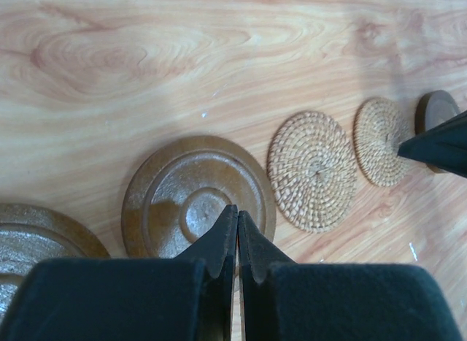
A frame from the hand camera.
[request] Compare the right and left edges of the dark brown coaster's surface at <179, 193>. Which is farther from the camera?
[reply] right
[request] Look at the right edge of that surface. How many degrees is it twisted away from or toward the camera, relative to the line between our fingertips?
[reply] away by 31°
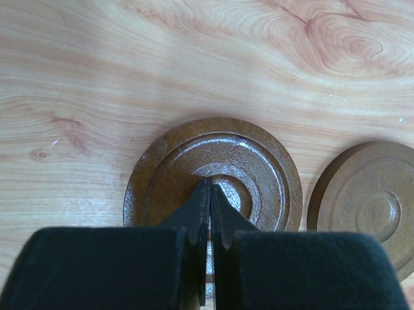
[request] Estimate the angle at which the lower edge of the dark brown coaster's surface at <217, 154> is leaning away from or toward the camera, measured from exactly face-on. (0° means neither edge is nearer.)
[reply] away by 5°
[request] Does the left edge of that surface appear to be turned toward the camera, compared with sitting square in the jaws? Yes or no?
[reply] yes
